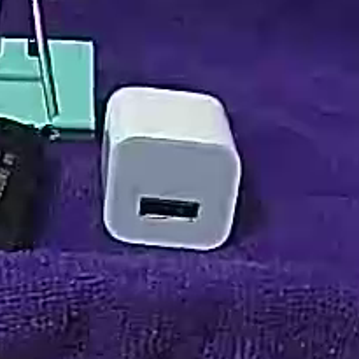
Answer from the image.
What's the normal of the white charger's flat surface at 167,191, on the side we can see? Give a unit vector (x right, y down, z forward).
x=0.09, y=0.42, z=-0.90

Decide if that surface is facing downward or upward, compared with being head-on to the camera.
Down.

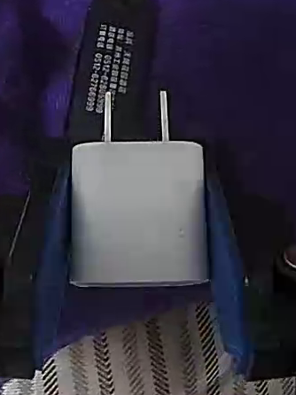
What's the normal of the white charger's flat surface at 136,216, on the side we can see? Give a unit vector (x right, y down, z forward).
x=0.02, y=0.02, z=-1.00

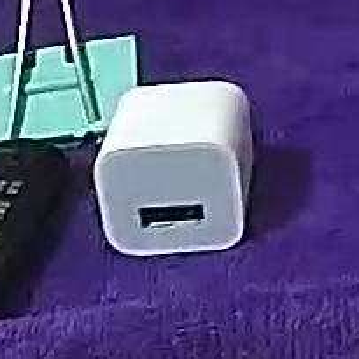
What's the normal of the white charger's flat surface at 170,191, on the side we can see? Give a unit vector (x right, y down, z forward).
x=-0.11, y=0.46, z=-0.88

